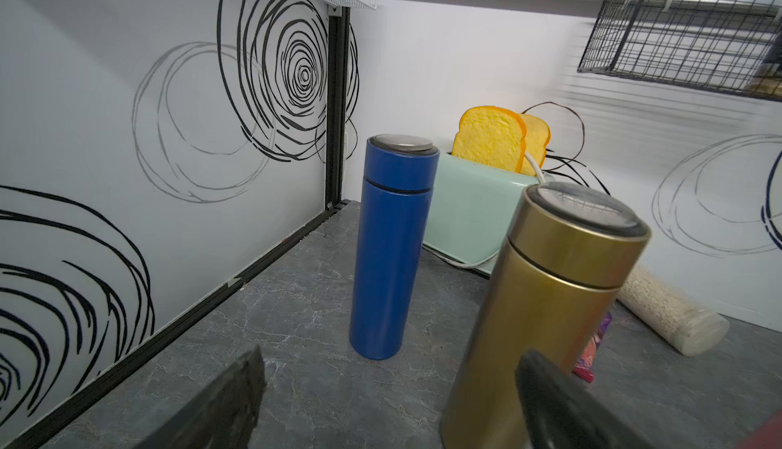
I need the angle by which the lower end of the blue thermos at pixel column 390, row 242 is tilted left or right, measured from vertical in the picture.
9° left
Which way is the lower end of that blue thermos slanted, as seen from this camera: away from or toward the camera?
away
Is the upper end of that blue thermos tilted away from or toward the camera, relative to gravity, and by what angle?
0°
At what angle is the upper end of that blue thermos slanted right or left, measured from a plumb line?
0°
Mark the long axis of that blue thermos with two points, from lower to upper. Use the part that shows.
column 372, row 359 and column 407, row 135
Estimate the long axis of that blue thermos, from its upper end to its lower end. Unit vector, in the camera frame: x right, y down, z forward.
(-0.14, 0.86, 0.49)
